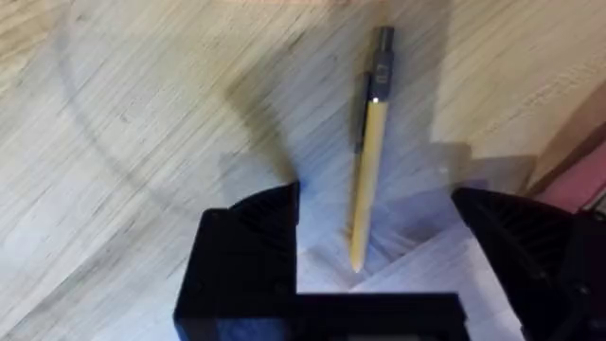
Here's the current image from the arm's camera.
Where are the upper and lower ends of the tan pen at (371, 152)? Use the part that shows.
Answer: (387, 26) and (355, 271)
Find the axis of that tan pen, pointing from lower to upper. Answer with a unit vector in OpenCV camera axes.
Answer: x=0.02, y=-0.89, z=-0.46
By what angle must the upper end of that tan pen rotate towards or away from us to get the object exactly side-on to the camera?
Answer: turn it away from us by 27 degrees
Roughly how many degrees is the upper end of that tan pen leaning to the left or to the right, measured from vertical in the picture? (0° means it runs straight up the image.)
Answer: to the right by 7 degrees
